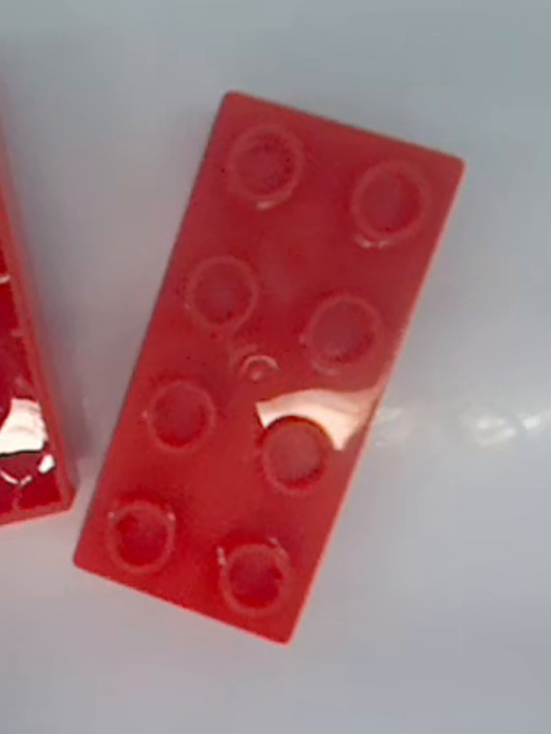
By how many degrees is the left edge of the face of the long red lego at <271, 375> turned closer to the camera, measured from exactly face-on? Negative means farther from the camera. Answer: 5
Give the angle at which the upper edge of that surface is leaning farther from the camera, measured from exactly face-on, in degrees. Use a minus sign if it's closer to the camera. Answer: -4
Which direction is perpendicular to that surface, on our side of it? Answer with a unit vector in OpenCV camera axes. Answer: (0.09, 0.06, -0.99)
